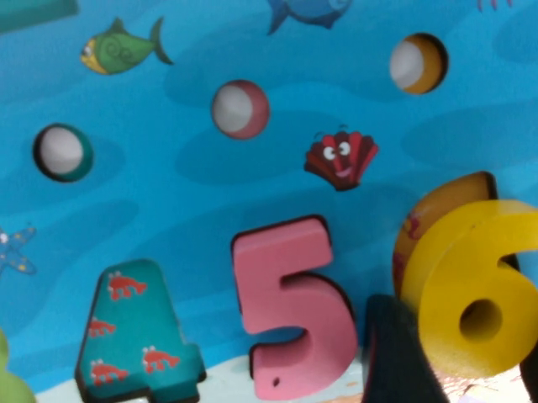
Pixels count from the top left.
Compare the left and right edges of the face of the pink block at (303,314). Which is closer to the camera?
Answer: left
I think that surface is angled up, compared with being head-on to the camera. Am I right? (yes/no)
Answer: no
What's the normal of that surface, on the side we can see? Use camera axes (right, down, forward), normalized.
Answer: x=0.07, y=0.23, z=-0.97
